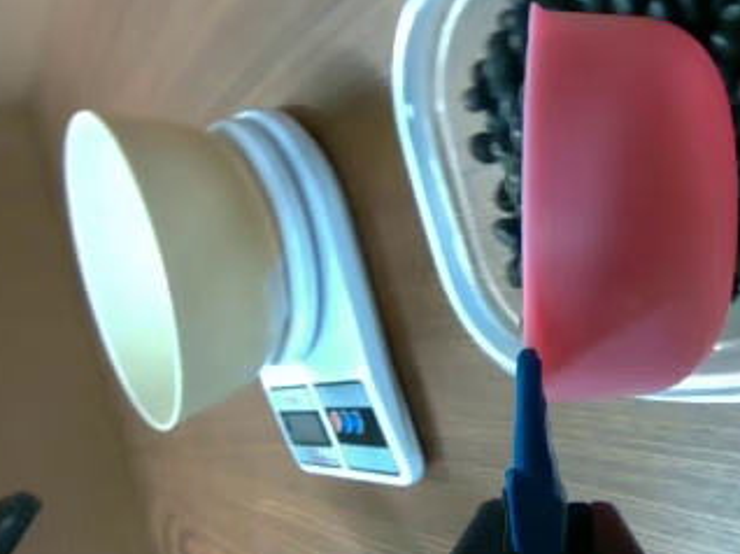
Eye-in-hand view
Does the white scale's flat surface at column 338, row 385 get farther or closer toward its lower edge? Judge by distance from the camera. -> Farther
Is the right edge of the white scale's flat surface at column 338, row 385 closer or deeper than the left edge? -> Closer
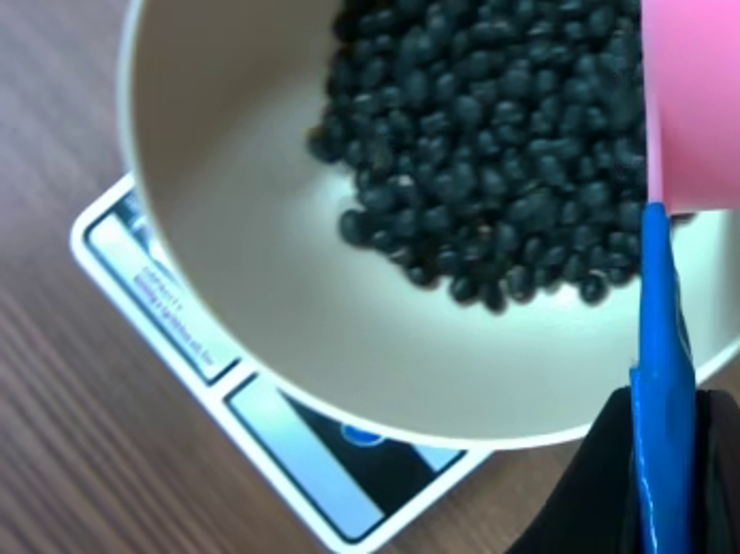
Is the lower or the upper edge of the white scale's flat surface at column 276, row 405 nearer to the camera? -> The upper edge
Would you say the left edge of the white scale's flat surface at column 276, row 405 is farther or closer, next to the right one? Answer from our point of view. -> Farther
